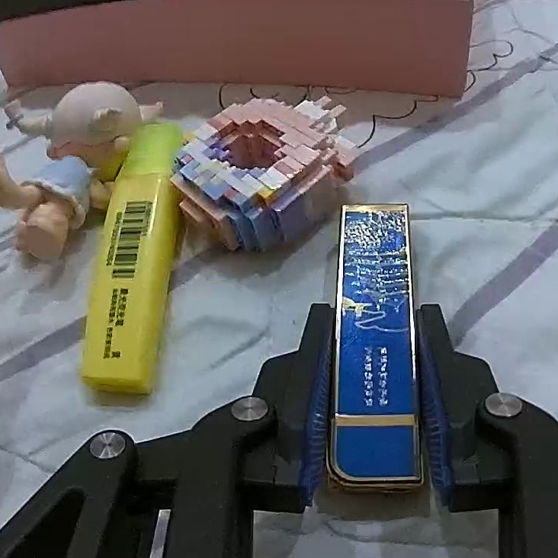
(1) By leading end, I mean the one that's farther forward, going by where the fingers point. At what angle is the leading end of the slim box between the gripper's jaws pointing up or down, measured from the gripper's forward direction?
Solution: up by 32°
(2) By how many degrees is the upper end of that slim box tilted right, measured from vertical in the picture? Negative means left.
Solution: 0
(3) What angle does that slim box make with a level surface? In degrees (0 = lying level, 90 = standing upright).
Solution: 1°
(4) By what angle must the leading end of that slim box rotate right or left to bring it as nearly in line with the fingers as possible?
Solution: turn it left by 1°
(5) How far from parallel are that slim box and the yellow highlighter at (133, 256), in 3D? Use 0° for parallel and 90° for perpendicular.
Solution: 11°
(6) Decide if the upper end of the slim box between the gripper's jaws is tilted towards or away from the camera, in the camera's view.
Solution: away
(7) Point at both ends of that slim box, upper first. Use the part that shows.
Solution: (375, 204) and (373, 491)
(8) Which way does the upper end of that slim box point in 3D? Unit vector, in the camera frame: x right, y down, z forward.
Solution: [0.13, -0.83, 0.55]
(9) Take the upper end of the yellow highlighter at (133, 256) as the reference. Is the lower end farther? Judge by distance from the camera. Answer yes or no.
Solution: no
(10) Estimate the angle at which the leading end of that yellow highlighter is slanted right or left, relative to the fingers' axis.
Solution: left by 12°
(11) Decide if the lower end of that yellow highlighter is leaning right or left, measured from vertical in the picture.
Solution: left
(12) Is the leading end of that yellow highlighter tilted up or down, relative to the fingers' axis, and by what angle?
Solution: up by 36°
